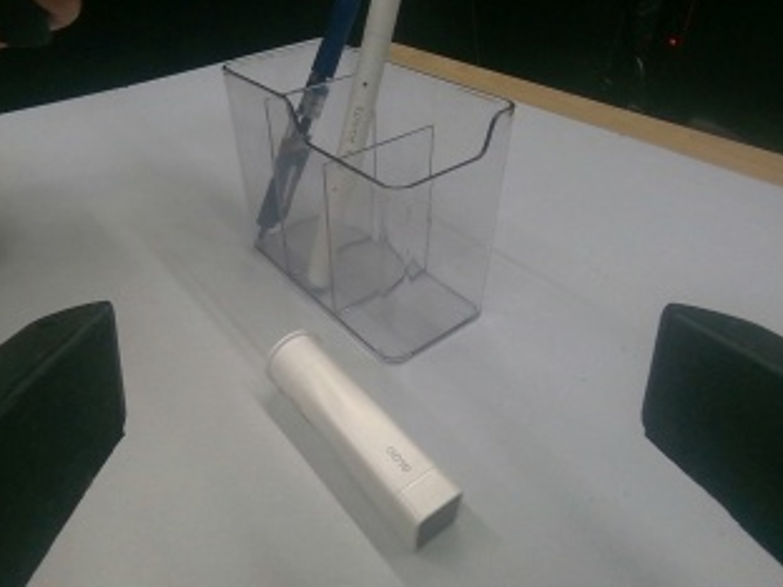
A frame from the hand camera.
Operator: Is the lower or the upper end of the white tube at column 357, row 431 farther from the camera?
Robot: the upper end
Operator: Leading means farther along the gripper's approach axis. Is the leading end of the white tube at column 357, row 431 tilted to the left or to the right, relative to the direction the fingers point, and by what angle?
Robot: to the left by 37°
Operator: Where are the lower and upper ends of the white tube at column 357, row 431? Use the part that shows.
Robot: column 444, row 528 and column 279, row 342
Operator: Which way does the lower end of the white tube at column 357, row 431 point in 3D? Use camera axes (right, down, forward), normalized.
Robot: (0.65, 0.54, -0.54)
